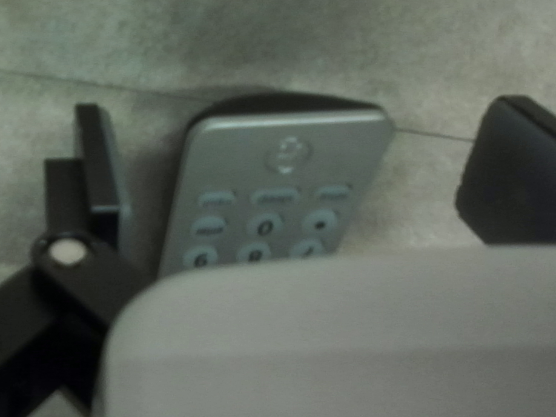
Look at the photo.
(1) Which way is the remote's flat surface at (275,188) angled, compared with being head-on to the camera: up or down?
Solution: Down
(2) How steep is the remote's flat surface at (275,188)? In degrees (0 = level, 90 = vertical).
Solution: 0°
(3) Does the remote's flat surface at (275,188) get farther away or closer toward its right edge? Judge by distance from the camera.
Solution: Farther away
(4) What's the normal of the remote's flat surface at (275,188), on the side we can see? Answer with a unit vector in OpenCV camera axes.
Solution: x=0.32, y=0.71, z=-0.63
